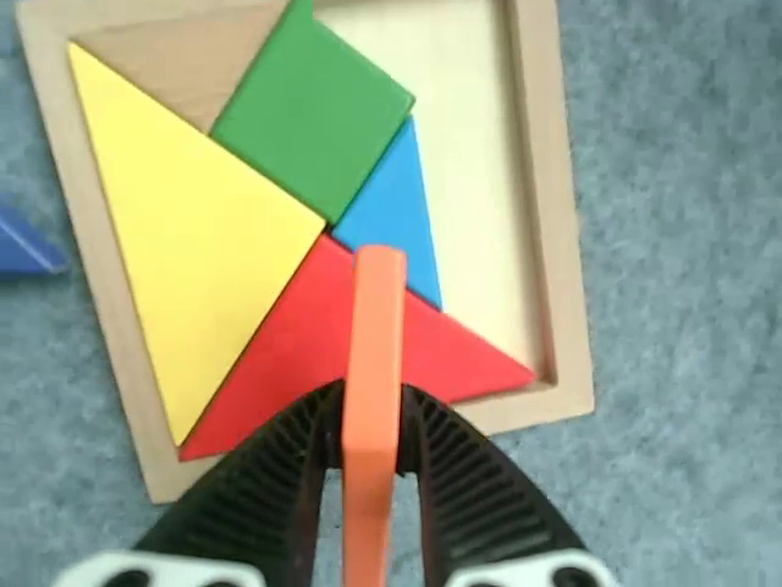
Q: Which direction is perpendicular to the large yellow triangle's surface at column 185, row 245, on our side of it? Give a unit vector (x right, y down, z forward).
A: x=0.05, y=0.18, z=-0.98
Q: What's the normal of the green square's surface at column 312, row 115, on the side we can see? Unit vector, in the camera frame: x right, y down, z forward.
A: x=0.06, y=0.17, z=-0.98
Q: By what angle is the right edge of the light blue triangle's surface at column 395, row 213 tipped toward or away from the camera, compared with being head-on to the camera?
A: away by 5 deg
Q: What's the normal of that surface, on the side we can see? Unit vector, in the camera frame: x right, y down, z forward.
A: x=0.08, y=0.18, z=-0.98
